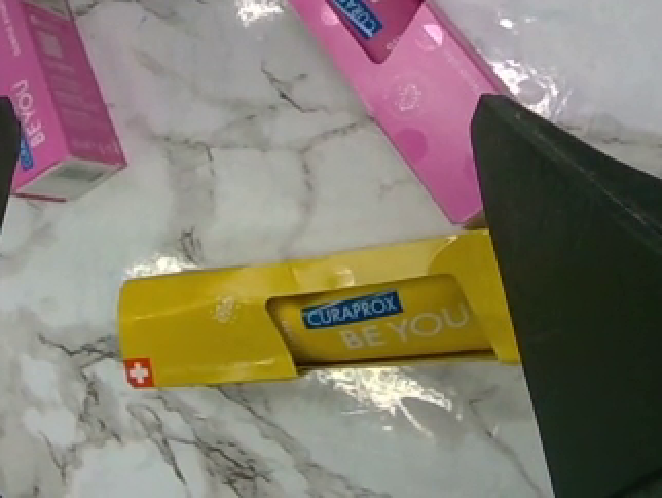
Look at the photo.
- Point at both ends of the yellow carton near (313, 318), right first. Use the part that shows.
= (505, 290) and (120, 345)
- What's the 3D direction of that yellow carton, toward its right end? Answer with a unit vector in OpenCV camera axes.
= [0.96, -0.16, -0.24]
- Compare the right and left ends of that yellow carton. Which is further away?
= The left end
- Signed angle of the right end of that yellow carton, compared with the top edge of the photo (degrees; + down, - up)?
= -8
